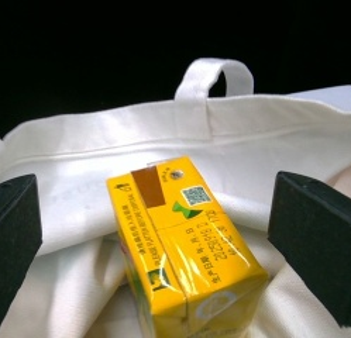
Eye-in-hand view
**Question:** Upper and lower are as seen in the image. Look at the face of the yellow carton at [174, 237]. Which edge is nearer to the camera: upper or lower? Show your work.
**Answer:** Normal (right, down, forward): x=-0.04, y=-0.73, z=-0.69
Result: lower

